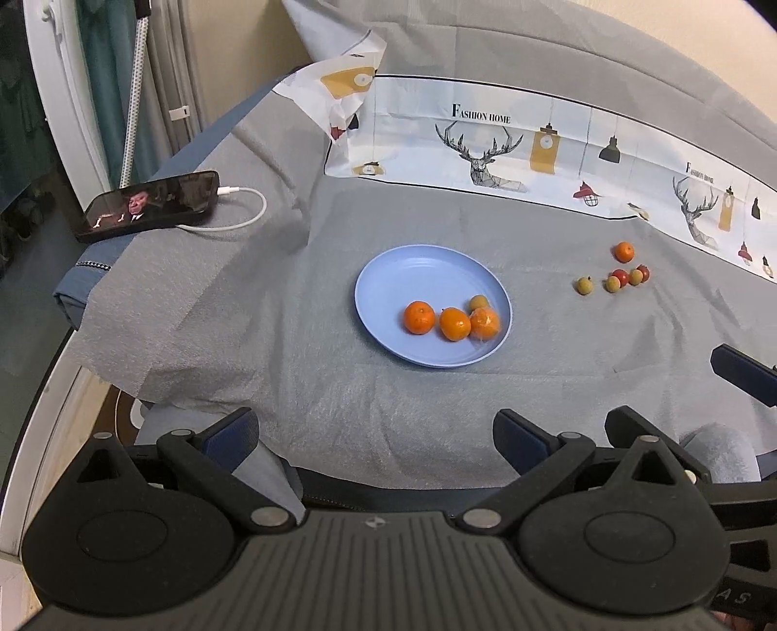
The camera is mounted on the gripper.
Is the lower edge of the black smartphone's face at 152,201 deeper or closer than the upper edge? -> closer
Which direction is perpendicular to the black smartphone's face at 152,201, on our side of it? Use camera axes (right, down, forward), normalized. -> [0.14, -0.59, -0.80]
